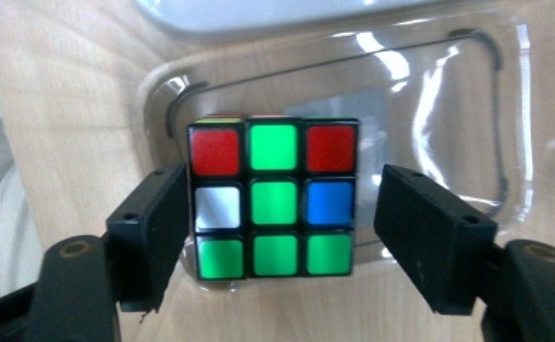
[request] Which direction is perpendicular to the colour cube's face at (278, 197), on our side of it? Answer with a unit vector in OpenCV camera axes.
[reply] (0.03, 0.18, -0.98)
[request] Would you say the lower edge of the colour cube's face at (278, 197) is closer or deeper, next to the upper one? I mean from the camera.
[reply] Deeper.
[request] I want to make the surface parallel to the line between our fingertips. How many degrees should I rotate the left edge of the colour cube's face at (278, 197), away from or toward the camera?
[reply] Turn it 3 degrees toward the camera.
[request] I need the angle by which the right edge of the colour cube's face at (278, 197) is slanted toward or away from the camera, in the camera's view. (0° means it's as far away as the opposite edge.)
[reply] 2 degrees away from the camera.
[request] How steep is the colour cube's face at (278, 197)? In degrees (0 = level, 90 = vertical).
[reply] 5 degrees.
